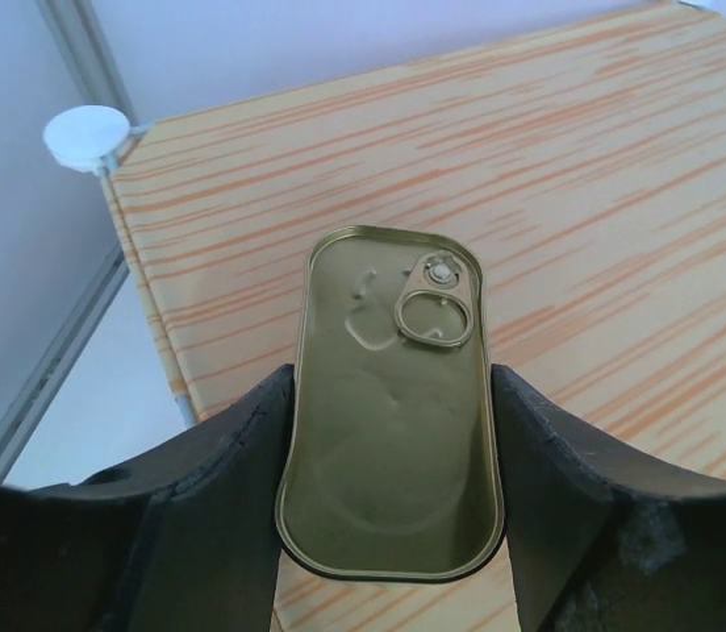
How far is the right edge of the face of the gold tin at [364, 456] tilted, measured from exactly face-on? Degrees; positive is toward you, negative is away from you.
-6
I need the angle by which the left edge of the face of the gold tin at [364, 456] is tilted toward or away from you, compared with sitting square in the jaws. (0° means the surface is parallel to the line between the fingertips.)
9° toward
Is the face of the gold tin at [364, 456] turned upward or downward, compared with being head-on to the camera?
up
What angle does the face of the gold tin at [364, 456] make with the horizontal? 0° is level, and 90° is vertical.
5°
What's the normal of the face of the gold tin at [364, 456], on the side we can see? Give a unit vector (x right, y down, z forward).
[0.09, -0.47, -0.88]
